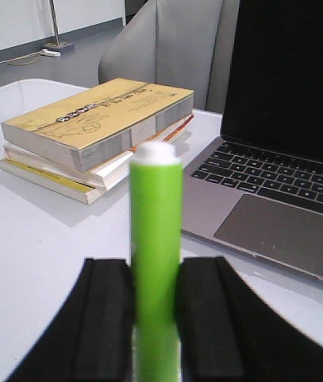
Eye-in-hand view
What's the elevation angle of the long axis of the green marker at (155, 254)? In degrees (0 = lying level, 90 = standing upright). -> 71 degrees
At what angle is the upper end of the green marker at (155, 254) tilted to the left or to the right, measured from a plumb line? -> right by 2 degrees
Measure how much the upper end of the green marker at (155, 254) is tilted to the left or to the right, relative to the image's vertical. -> left by 1 degree
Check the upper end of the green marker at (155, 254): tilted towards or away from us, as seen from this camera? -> towards
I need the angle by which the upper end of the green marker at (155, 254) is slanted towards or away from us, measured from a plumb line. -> away by 18 degrees
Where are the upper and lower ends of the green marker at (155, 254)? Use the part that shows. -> (153, 142) and (158, 381)
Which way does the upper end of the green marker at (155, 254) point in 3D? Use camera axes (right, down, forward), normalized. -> x=-0.01, y=-0.96, z=-0.27
